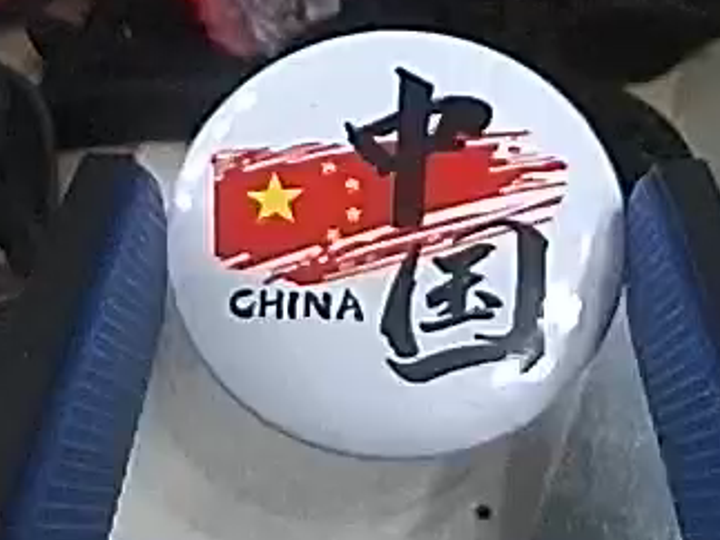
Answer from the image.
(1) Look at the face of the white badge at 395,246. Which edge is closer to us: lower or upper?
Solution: Lower.
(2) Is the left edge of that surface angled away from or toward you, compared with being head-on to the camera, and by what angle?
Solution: 0°.
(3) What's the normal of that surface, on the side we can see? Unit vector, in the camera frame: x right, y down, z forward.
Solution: (-0.02, -0.32, -0.95)
